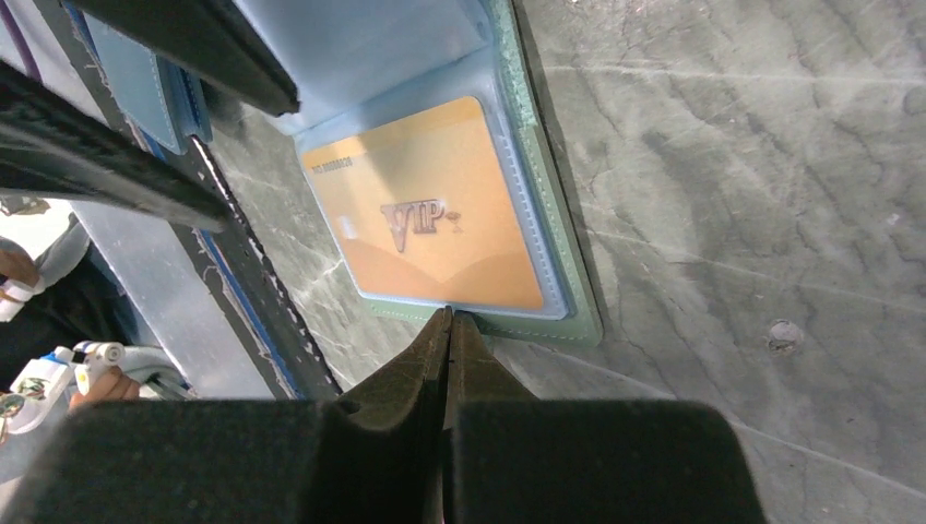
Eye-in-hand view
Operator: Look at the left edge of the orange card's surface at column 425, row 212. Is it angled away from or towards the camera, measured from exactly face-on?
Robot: Away from the camera
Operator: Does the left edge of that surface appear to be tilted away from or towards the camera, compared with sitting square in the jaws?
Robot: Away from the camera
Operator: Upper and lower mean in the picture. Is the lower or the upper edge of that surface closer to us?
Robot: The upper edge
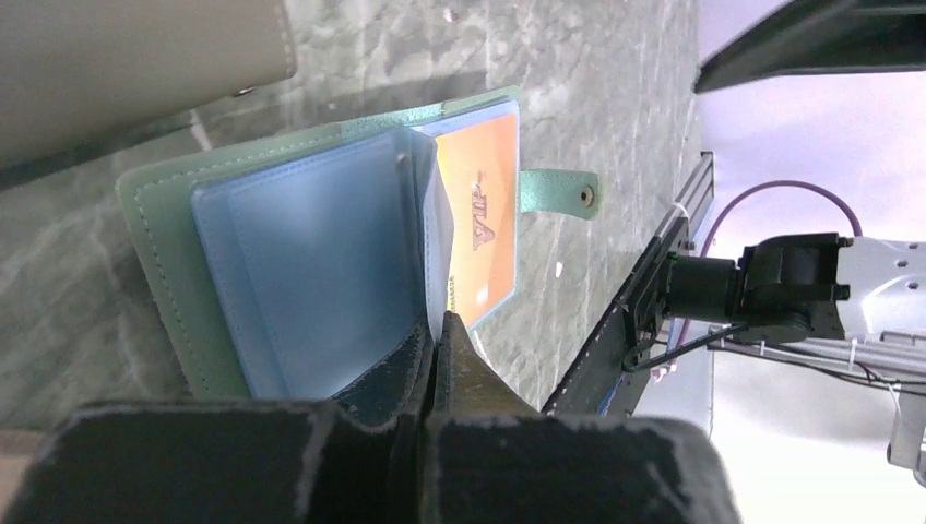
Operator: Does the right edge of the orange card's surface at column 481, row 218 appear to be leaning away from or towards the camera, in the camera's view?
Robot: Away from the camera
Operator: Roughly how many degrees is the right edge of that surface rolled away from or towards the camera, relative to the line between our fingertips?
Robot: 54 degrees away from the camera
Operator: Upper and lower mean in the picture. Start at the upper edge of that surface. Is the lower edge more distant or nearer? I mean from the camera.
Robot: More distant
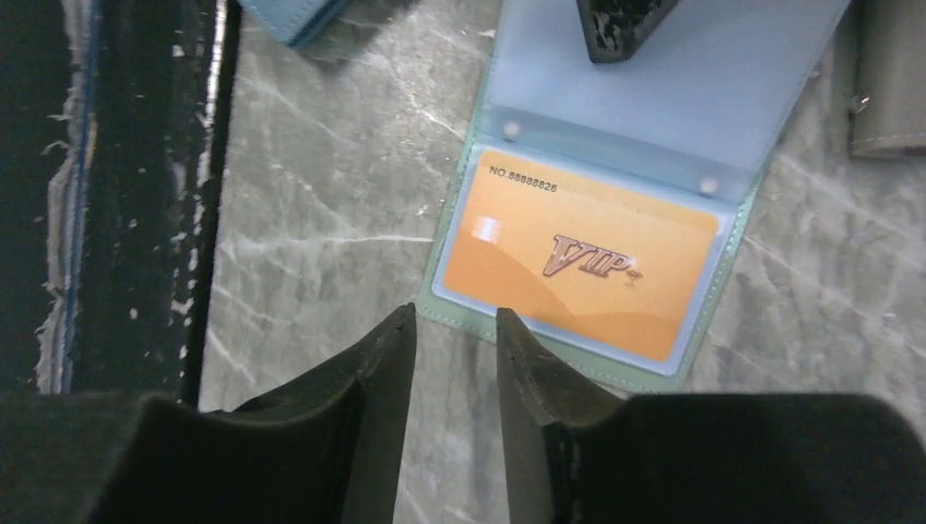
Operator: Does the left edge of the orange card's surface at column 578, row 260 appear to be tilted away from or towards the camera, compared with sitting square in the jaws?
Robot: Away from the camera
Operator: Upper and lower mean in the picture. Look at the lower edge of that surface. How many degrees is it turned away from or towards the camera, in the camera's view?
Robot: 7 degrees away from the camera
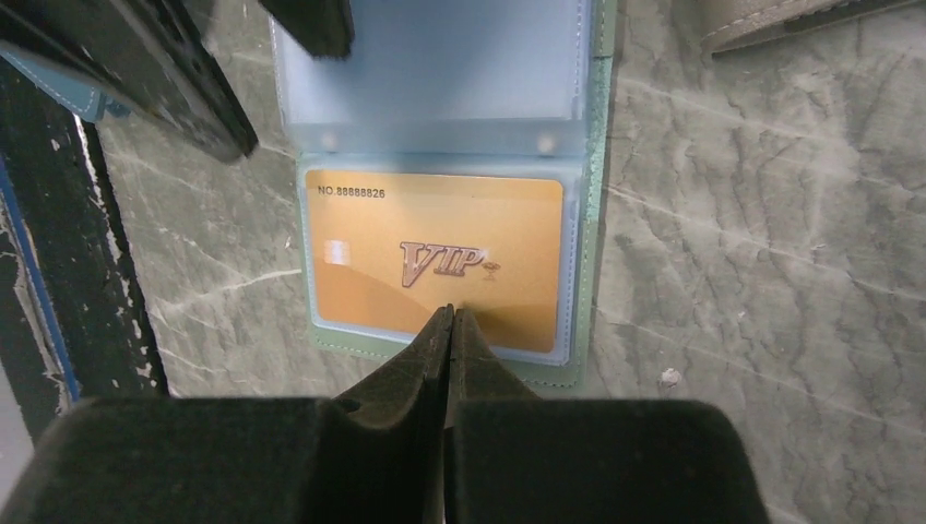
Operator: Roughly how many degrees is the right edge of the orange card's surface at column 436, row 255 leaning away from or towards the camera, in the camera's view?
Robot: 24 degrees towards the camera
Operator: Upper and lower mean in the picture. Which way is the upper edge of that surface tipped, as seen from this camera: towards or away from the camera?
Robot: Towards the camera
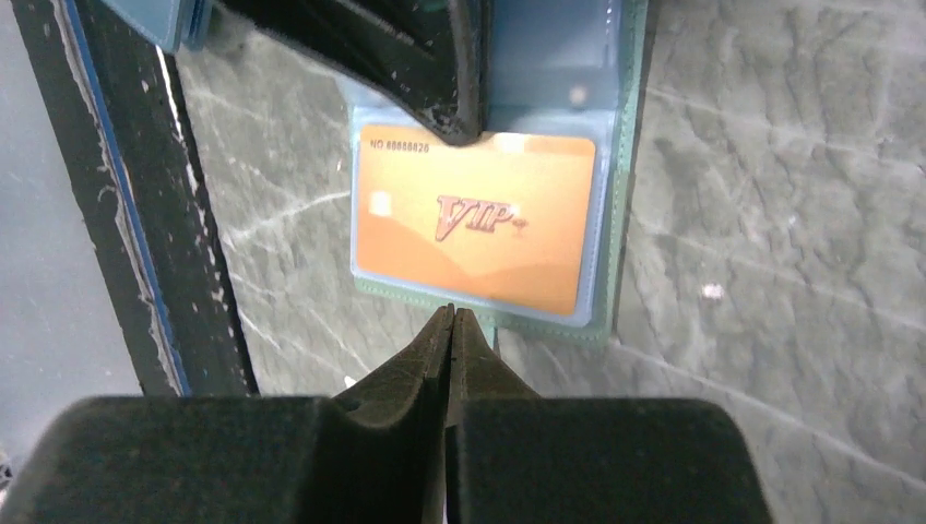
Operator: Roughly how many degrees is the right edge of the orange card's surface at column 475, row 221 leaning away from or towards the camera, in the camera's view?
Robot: 25 degrees towards the camera
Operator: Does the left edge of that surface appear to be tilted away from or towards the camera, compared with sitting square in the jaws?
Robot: Away from the camera
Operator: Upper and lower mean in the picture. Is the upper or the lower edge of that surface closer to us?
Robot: The upper edge
